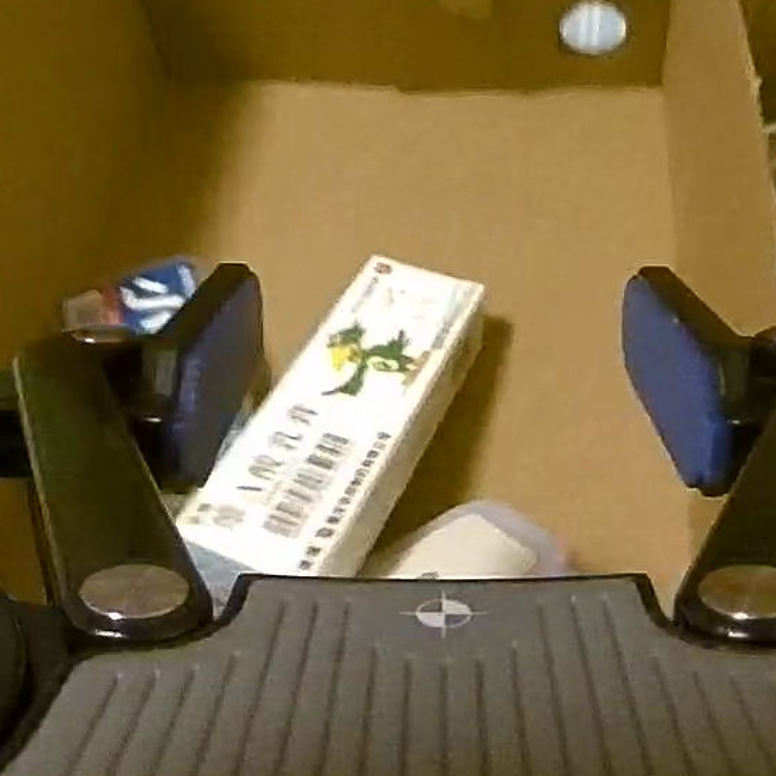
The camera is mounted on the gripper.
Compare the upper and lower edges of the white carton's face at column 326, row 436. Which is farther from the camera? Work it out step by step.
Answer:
Normal (right, down, forward): x=0.01, y=-0.69, z=-0.72
Result: Upper.
